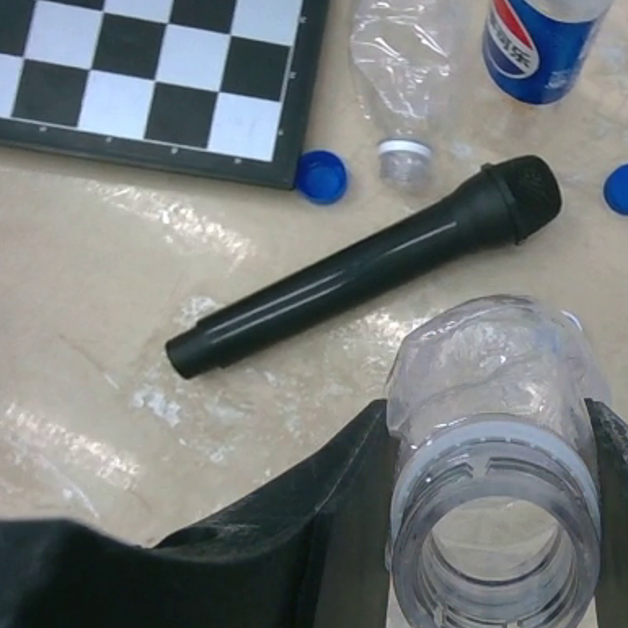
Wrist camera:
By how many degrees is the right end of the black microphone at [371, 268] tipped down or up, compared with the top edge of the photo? up by 26 degrees
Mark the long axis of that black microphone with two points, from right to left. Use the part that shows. [556, 179] and [172, 365]
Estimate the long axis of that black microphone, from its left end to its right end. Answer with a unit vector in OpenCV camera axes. (0.88, -0.45, -0.16)
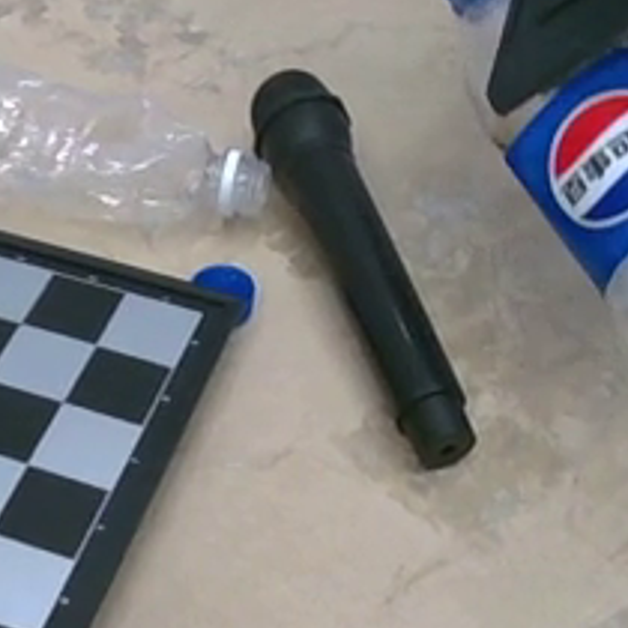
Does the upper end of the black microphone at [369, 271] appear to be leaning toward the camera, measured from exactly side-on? no
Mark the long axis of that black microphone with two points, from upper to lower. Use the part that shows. [278, 72] and [456, 462]
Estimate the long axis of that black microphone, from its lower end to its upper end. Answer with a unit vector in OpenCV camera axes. (-0.31, -0.72, 0.62)
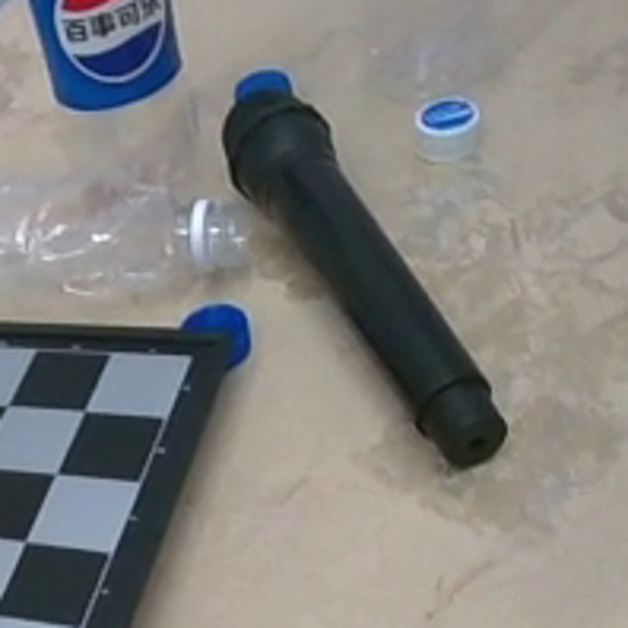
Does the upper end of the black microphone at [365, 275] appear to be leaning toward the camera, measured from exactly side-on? no
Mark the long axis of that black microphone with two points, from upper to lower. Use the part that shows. [234, 89] and [492, 456]
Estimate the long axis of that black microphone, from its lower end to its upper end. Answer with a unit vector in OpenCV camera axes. (-0.40, -0.60, 0.70)
